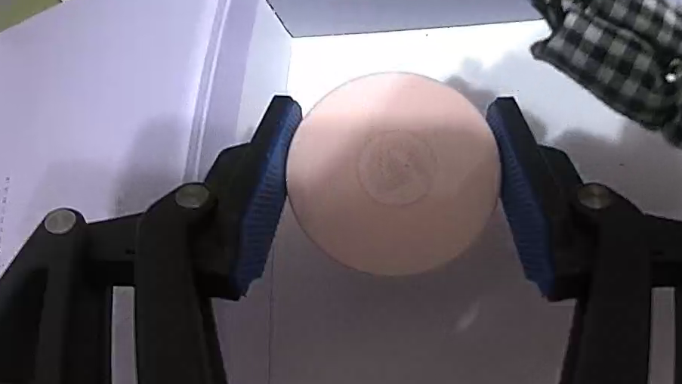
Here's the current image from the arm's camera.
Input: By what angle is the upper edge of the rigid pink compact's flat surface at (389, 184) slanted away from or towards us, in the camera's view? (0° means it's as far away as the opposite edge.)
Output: 6° away from us
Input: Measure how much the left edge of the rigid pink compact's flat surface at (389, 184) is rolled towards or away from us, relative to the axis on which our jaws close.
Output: 7° away from us
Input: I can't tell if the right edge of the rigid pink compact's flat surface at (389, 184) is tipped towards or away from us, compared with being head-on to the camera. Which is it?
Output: towards us
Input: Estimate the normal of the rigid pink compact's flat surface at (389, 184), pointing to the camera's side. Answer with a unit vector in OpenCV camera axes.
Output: [-0.23, -0.10, -0.97]
